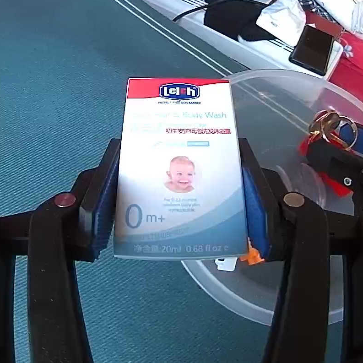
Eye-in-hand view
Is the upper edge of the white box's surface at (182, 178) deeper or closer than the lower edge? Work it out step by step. Normal (right, down, forward): x=0.06, y=-0.25, z=-0.97
Result: deeper
